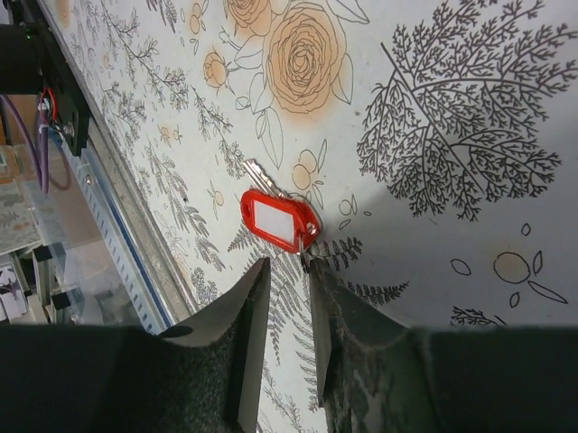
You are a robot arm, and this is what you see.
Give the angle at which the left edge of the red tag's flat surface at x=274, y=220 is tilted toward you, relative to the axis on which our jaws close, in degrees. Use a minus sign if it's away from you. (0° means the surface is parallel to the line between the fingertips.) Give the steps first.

Normal (right, down, forward): (-0.72, 0.25, -0.65)
Line between the fingertips: (1.00, 0.00, -0.02)
Result: -45

